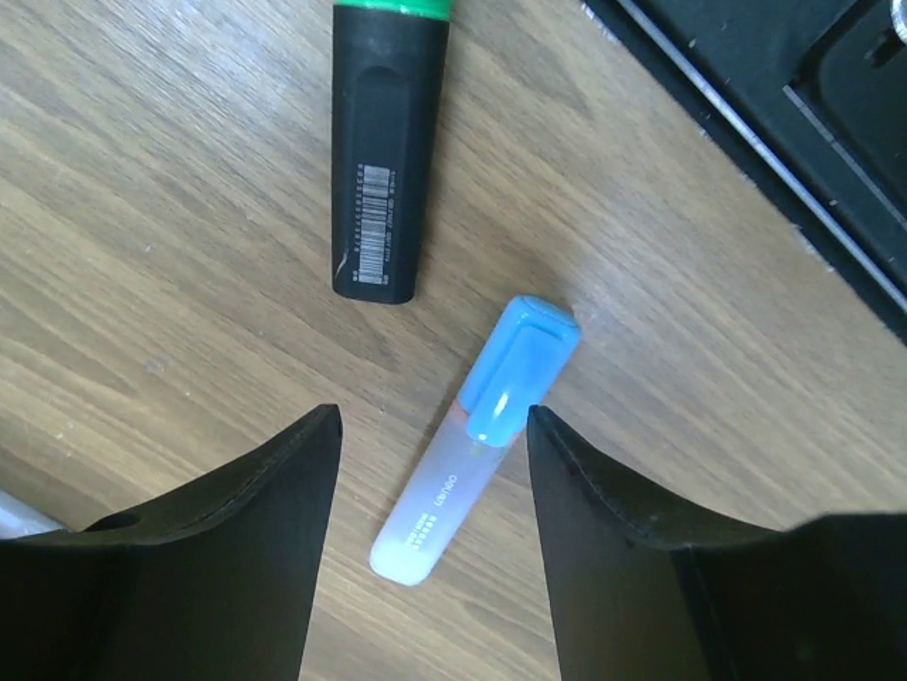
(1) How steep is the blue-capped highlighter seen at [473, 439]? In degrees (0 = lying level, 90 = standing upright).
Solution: 3°
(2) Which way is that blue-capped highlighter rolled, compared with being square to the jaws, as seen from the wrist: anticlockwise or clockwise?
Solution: Clockwise
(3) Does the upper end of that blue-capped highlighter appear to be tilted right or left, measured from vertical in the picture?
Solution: Right
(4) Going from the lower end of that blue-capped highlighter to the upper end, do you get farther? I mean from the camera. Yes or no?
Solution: No
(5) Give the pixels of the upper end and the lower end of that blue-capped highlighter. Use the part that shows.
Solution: [553, 305] and [388, 580]
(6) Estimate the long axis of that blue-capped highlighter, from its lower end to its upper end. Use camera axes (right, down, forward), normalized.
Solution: [0.41, -0.80, -0.44]
